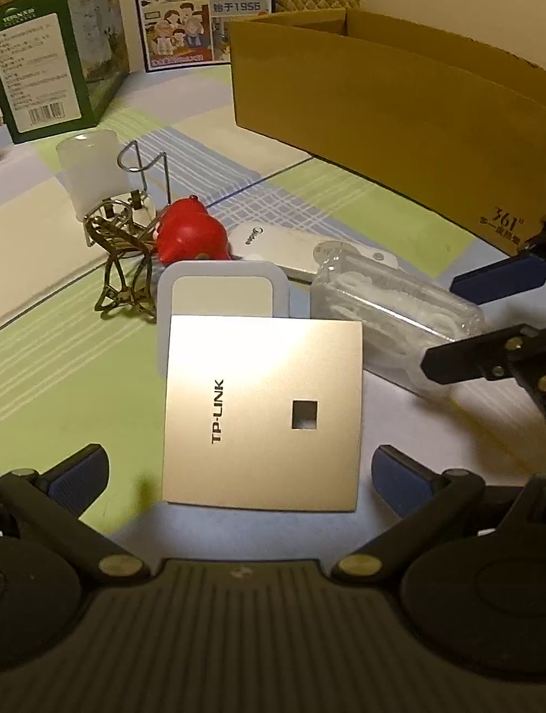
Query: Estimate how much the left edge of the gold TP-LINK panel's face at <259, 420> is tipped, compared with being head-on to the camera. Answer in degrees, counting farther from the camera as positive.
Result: 2
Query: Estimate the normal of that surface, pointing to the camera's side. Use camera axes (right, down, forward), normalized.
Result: (0.00, -0.13, -0.99)
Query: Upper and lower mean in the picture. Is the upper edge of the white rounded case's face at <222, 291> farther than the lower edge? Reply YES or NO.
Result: YES
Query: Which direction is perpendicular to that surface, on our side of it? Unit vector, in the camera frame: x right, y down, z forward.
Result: (-0.01, -0.10, -0.99)
